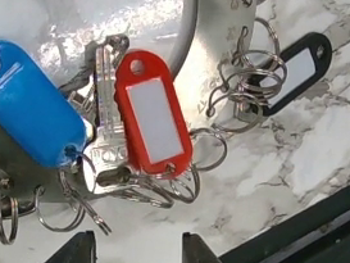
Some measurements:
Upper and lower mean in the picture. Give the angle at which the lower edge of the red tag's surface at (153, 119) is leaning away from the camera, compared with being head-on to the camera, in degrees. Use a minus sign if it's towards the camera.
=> -4
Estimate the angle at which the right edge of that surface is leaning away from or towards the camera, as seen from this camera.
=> Away by 17°
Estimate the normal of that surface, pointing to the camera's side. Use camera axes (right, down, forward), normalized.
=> x=0.33, y=-0.05, z=-0.94
